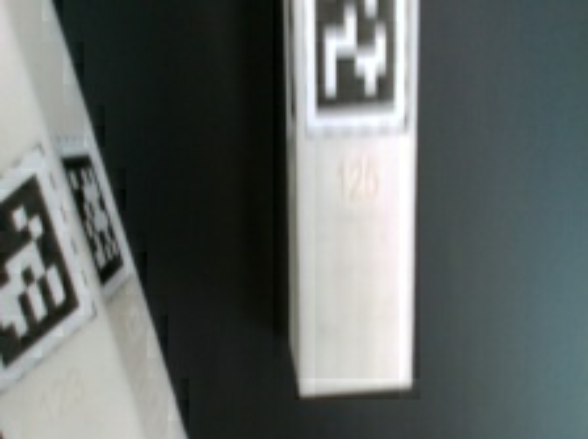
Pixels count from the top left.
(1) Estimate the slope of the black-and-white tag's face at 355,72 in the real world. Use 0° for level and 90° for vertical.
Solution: 2 deg
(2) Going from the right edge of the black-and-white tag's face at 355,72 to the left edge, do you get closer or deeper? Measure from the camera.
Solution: closer
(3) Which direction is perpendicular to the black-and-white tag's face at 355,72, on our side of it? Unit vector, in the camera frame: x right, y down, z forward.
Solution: [0.08, 0.14, -0.99]
